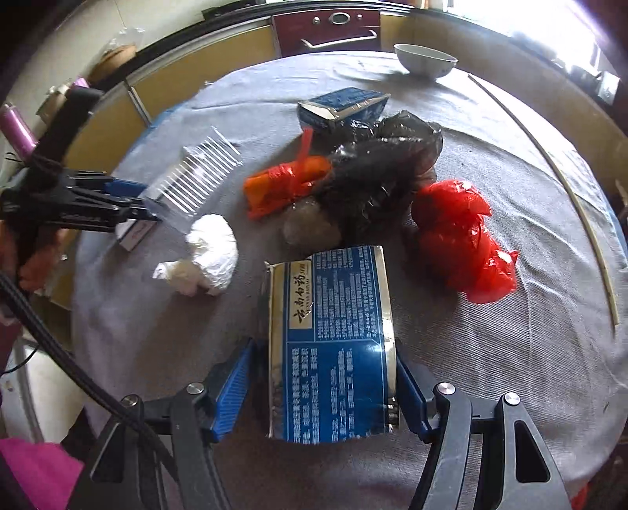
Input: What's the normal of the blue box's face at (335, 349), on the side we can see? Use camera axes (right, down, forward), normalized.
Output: (-0.16, -0.46, -0.87)
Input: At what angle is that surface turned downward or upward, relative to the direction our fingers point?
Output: 38° up
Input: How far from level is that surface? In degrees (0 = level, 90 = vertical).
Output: 3°
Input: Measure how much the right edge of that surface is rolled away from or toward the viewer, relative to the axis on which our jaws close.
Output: 9° toward
